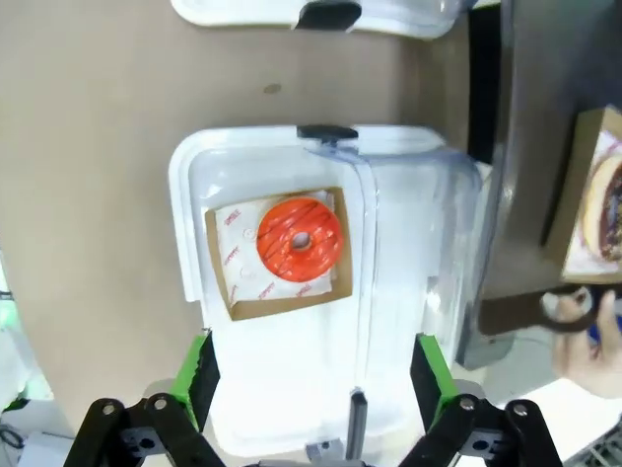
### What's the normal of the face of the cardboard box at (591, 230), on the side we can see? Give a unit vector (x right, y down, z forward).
(0.04, 0.35, -0.94)

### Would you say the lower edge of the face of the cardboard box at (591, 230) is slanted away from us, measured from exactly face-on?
yes

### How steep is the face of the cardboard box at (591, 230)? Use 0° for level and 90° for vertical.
10°

